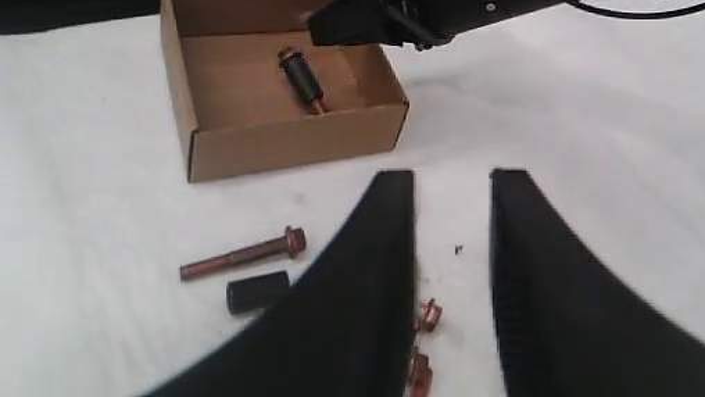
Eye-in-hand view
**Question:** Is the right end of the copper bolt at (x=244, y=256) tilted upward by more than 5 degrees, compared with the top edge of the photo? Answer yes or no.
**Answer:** Yes

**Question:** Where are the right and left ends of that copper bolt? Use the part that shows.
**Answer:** (x=305, y=239) and (x=180, y=274)

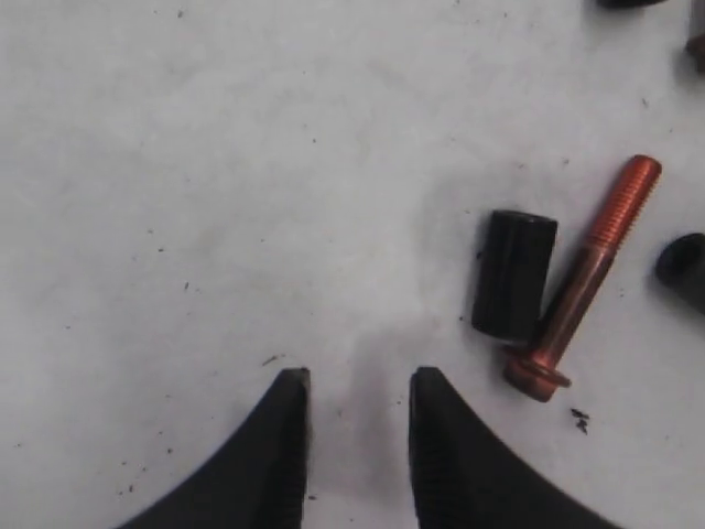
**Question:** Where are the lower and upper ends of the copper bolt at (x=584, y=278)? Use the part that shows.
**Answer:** (x=525, y=393) and (x=647, y=156)

